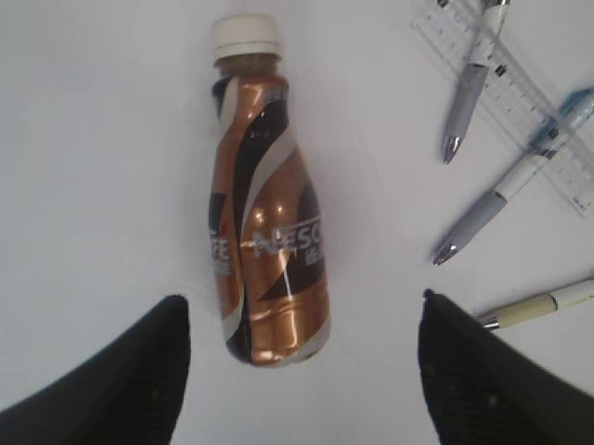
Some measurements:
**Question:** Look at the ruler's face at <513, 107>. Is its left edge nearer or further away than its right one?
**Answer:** Nearer.

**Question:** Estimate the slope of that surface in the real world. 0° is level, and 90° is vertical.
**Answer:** 4 degrees.

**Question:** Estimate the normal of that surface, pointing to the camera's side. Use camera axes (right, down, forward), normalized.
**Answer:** x=0.08, y=0.31, z=-0.95

